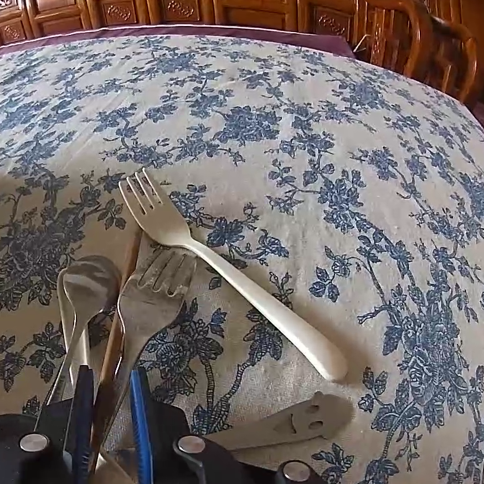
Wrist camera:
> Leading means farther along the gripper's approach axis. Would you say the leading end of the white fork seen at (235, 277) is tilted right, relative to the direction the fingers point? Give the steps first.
Ends: left (116, 187); right (344, 376)
Axis, right to left (right, down, forward): x=-0.74, y=-0.53, z=0.41
Fingers: x=-0.37, y=-0.11, z=0.92
Result: No
